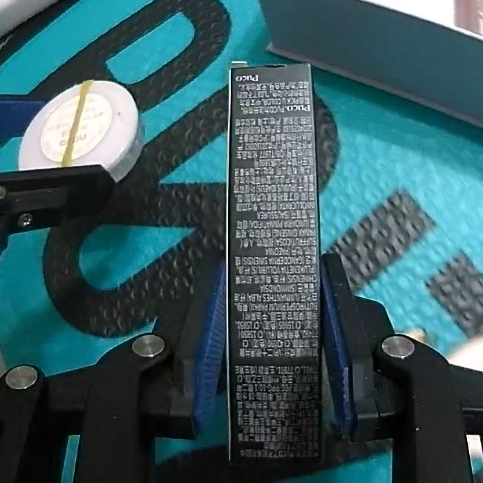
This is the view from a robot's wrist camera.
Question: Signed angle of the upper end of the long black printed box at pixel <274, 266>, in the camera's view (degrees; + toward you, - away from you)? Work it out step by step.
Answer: Ends: upper <272, 64>; lower <276, 465>
Axis, lower to upper (right, down, forward): [0.01, -0.99, 0.13]
Result: -5

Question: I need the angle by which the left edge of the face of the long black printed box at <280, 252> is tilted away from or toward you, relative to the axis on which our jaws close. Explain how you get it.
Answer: Normal (right, down, forward): [-0.14, -0.13, -0.98]
Line between the fingertips: [1.00, 0.01, -0.07]
Result: away from me by 4°

